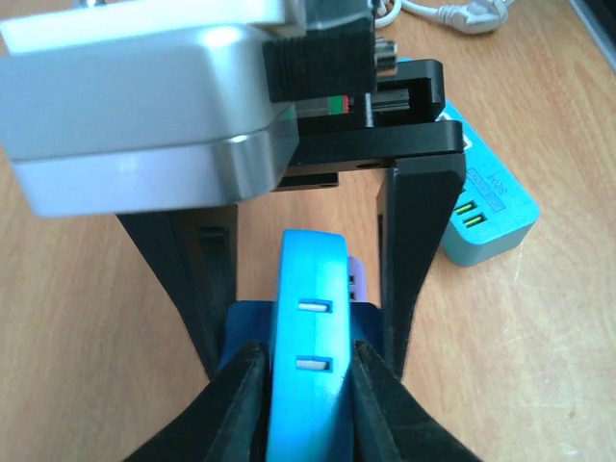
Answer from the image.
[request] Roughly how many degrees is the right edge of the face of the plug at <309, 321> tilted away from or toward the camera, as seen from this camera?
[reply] Away by 2°
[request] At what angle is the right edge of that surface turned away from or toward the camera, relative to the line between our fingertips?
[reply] Away by 1°
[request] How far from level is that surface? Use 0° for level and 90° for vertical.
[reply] 12°
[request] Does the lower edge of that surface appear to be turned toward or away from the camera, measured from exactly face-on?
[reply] Toward
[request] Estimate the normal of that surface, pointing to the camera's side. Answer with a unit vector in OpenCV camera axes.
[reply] [0.03, -0.57, -0.82]
